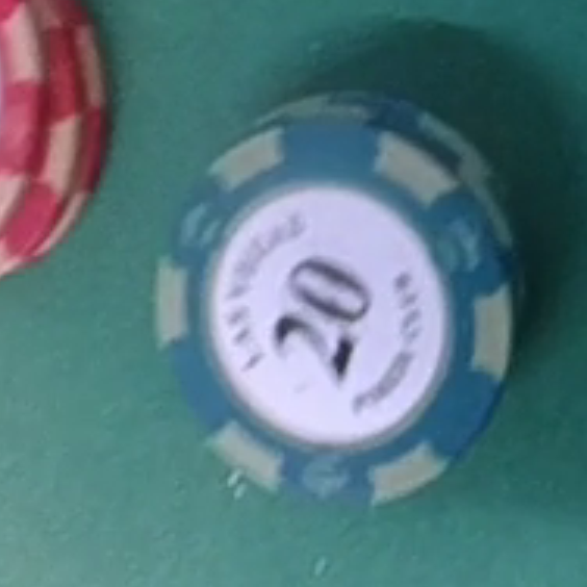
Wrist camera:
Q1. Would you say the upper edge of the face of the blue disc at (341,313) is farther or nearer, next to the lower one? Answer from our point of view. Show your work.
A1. Normal (right, down, forward): [-0.37, 0.15, -0.92]
Result: nearer

